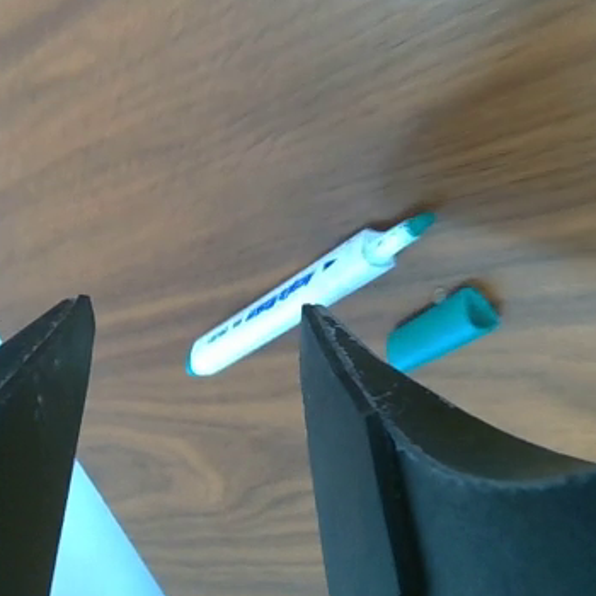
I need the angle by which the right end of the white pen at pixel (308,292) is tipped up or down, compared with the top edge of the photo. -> Up by 32°.
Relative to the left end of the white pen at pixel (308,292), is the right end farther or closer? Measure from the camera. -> Closer.
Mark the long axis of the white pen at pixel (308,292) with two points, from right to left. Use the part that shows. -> (433,213) and (185,369)
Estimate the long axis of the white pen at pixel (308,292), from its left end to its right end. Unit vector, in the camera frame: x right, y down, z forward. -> (0.64, -0.41, -0.65)
